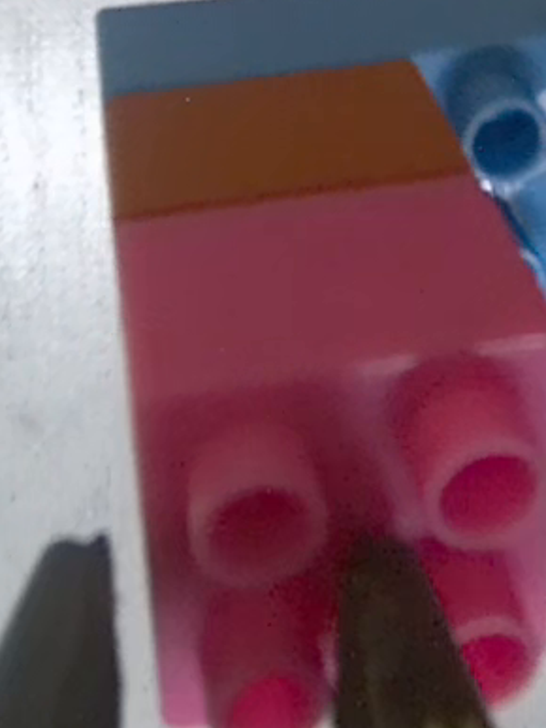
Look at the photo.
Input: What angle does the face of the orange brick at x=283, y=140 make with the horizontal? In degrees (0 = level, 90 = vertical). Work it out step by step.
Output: Normal (right, down, forward): x=-0.06, y=-0.75, z=-0.65
Up: x=0.20, y=0.61, z=-0.77
Result: 88°
